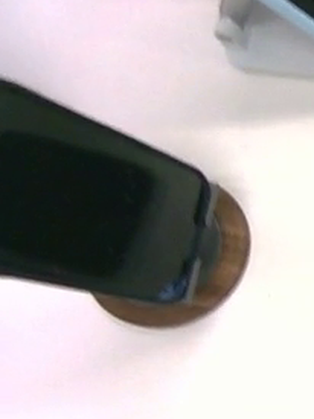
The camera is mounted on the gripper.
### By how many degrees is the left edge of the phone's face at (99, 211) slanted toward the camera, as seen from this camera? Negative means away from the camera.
43

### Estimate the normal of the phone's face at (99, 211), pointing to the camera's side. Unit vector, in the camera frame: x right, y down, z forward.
[0.73, 0.01, -0.69]

